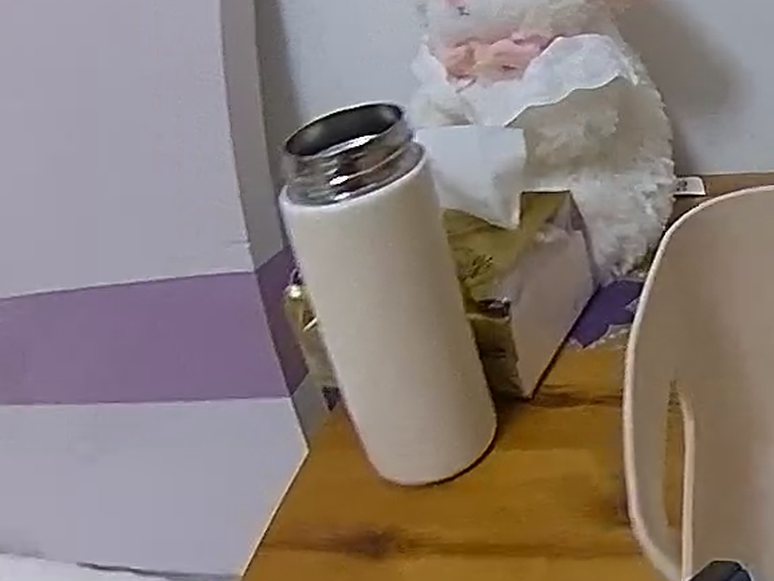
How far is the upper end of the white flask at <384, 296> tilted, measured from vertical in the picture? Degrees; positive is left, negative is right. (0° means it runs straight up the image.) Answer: 18
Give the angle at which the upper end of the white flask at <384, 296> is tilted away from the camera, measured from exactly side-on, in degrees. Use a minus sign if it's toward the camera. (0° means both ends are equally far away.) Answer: -28
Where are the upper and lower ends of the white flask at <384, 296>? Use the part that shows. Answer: <331, 113> and <450, 476>
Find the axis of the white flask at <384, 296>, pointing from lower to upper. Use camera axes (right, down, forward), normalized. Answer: [-0.30, -0.84, -0.44]
